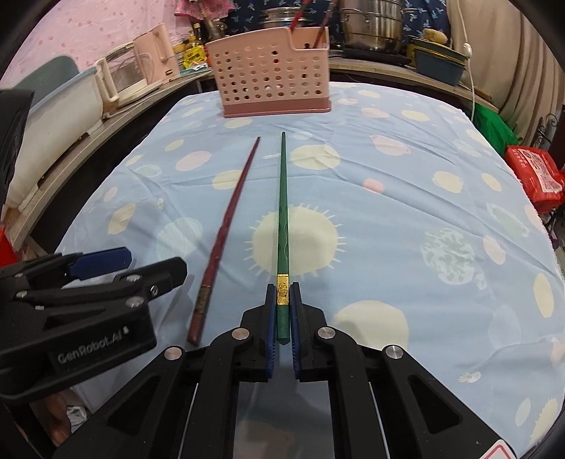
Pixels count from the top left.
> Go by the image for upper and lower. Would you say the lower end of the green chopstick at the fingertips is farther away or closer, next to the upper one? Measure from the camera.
Closer.
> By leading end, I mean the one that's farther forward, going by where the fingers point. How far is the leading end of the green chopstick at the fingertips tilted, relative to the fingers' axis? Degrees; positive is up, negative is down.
34
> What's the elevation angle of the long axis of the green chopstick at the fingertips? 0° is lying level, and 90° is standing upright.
4 degrees.
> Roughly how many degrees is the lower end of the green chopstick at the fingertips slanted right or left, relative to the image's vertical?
0 degrees.
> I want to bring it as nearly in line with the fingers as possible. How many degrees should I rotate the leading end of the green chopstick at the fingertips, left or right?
0 degrees.
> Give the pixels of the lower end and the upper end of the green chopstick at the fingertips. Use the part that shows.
(282, 344) and (283, 132)
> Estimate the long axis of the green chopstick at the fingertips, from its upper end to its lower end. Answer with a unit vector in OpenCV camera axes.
(-0.01, 0.73, -0.68)
